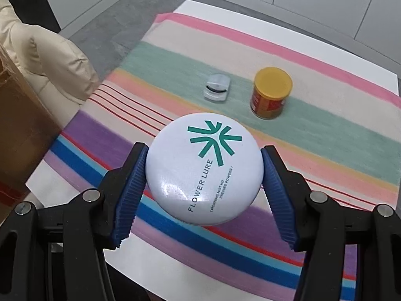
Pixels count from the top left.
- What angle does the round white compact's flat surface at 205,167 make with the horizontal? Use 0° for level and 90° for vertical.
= 3 deg
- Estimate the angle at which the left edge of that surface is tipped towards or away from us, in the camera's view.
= 2 deg towards
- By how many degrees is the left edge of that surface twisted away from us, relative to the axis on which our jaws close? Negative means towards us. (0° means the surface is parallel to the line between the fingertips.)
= -1
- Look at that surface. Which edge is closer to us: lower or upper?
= lower
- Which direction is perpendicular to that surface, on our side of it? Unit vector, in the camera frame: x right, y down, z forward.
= x=0.01, y=-0.41, z=-0.91
